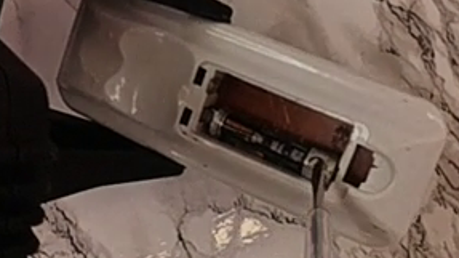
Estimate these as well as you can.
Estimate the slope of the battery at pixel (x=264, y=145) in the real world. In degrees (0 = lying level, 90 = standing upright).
17°

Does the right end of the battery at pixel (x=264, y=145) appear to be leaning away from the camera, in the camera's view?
No

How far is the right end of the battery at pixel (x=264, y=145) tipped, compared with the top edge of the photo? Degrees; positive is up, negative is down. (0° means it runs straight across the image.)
-22

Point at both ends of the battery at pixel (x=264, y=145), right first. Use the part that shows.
(x=324, y=170) and (x=203, y=120)

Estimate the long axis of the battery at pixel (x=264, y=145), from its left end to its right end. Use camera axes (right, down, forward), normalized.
(0.88, 0.37, -0.29)

